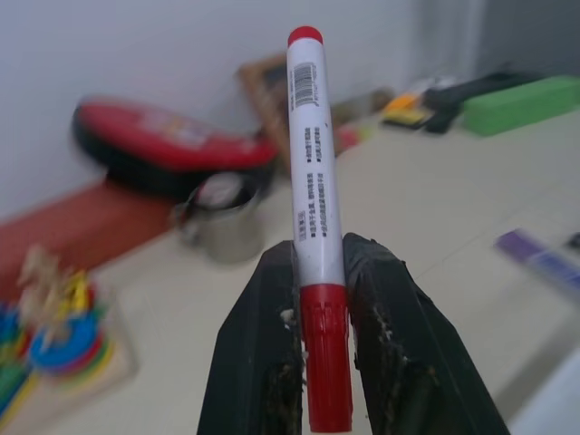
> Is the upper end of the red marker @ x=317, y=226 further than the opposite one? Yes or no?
Yes
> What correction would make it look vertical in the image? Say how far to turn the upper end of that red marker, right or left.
Turn it 4 degrees right
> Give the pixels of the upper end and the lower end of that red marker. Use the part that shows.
x=303, y=26 and x=330, y=432
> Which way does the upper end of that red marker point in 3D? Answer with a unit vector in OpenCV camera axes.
(-0.03, -0.90, 0.43)
